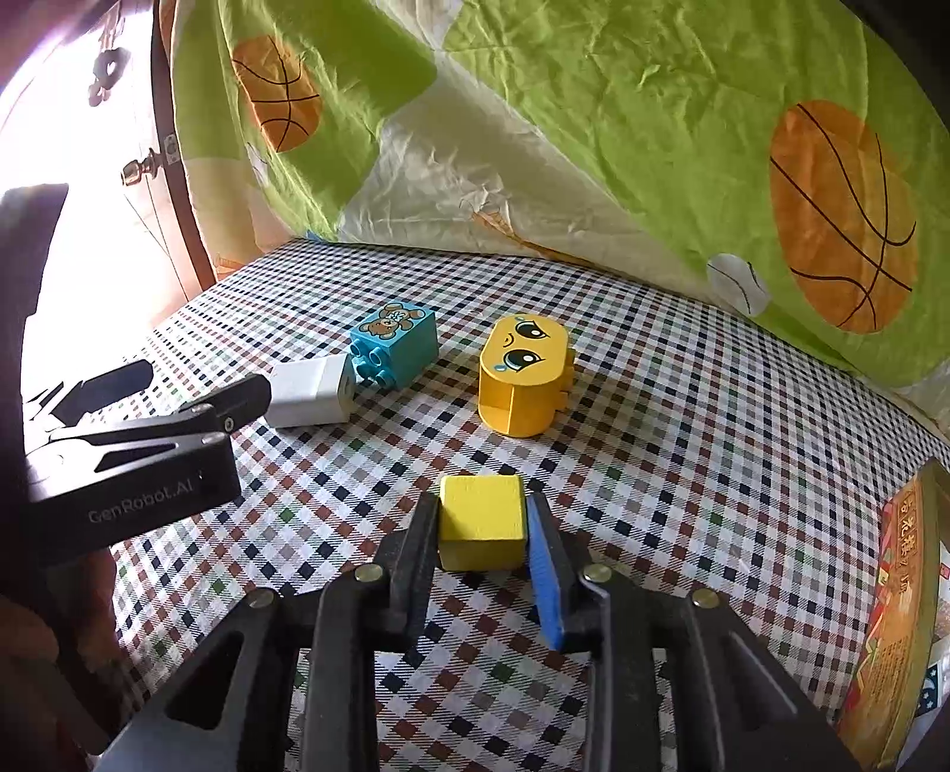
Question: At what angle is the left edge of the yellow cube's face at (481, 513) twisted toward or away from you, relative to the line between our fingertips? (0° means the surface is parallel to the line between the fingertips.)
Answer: 2° away

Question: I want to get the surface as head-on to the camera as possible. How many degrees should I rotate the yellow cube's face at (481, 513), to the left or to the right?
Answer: turn it 1° right

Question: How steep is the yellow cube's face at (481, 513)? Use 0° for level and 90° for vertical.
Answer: 4°

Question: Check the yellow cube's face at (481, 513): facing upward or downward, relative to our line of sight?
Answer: up

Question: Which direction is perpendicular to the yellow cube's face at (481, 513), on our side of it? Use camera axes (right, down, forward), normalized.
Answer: [-0.03, -0.68, -0.73]

